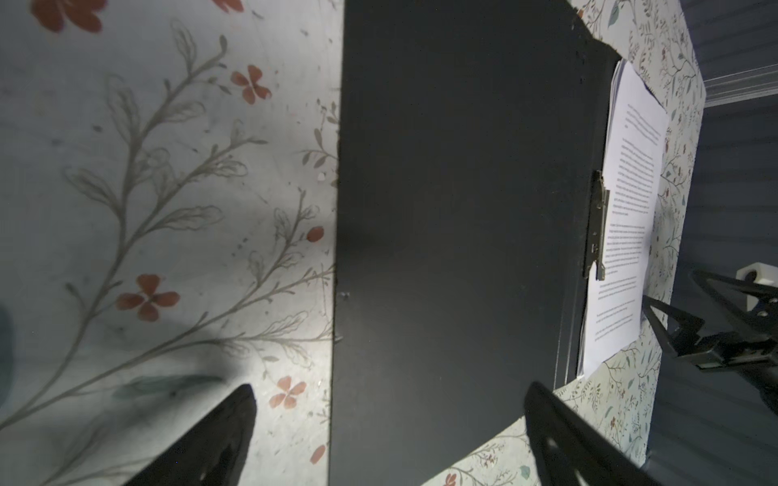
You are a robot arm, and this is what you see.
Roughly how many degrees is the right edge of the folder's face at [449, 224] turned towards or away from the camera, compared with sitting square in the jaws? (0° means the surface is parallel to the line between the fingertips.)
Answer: Away by 34 deg
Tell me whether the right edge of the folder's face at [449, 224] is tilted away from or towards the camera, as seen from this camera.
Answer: Away
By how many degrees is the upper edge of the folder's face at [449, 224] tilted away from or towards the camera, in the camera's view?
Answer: Towards by 5 deg
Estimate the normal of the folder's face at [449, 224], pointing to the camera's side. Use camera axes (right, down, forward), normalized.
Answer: [0.57, 0.11, -0.82]
